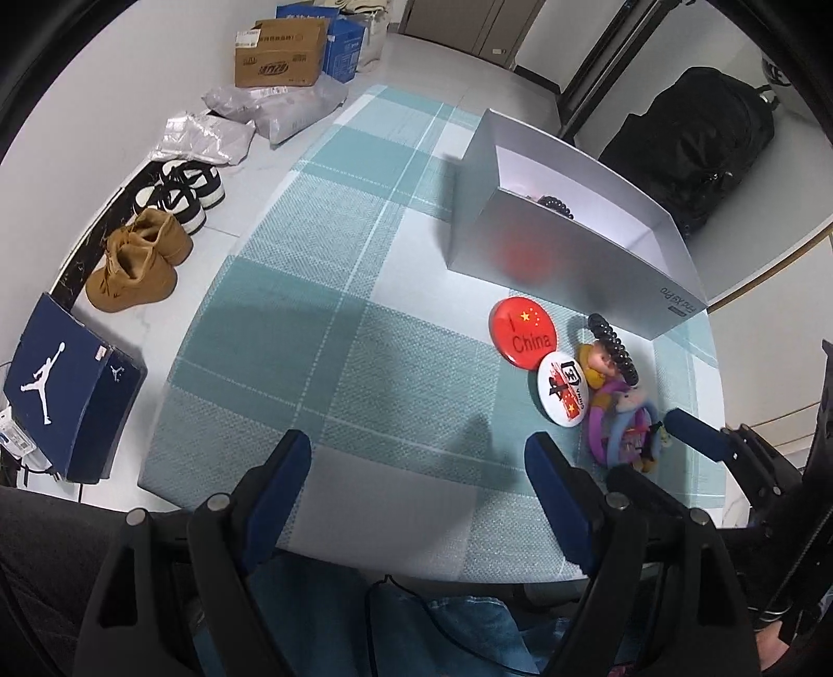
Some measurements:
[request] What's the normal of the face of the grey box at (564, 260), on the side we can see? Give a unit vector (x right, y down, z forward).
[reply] (-0.12, 0.89, -0.44)
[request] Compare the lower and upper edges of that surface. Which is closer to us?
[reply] Upper
